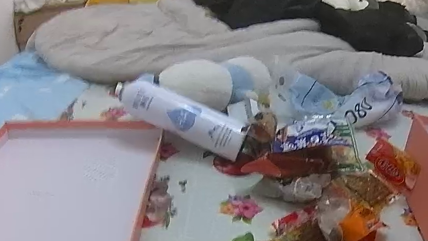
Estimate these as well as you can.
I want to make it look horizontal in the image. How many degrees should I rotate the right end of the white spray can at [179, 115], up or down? Turn it 26° up.
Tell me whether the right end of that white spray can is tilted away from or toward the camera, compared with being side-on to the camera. Toward.
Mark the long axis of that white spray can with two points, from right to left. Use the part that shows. [242, 146] and [117, 85]
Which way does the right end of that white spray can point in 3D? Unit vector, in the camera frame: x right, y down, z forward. (0.87, 0.44, -0.21)
